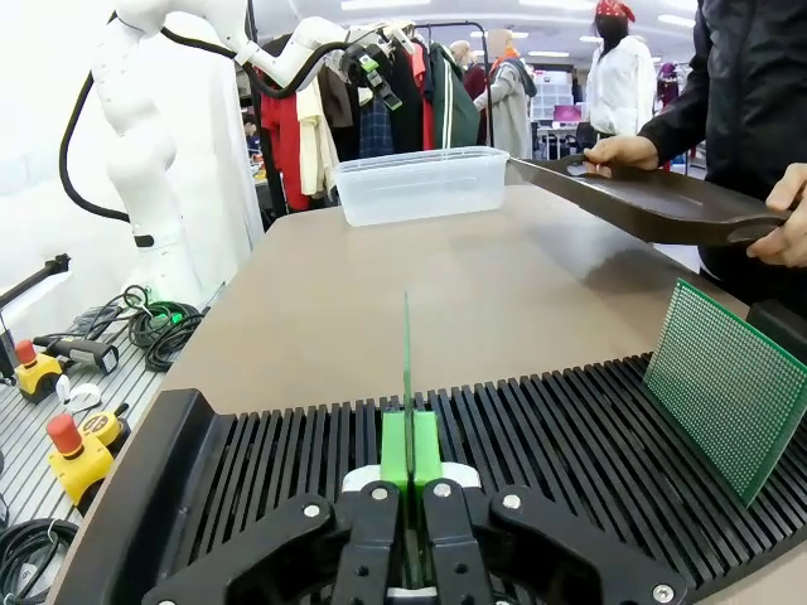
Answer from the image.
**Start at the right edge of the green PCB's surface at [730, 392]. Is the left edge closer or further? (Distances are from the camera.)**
Further.

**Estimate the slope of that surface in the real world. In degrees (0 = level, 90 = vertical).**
77 degrees.

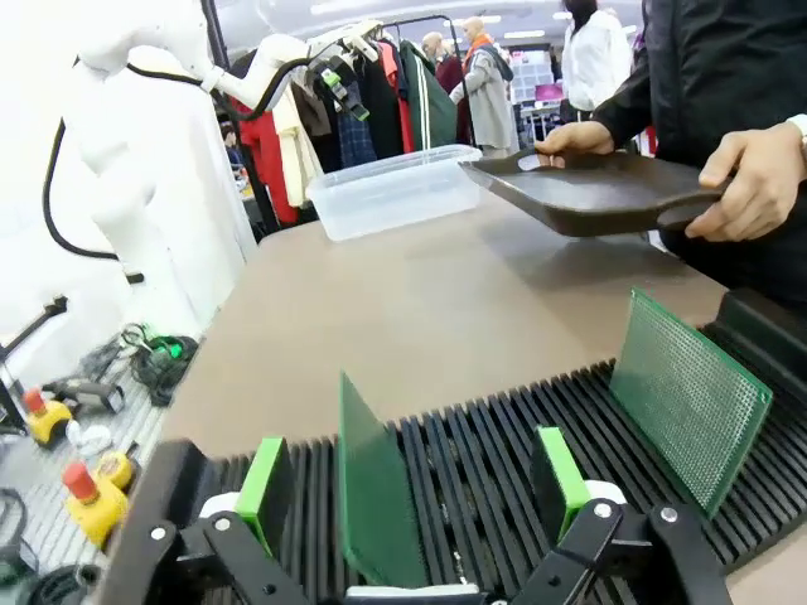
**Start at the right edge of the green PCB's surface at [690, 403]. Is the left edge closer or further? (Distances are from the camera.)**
Further.

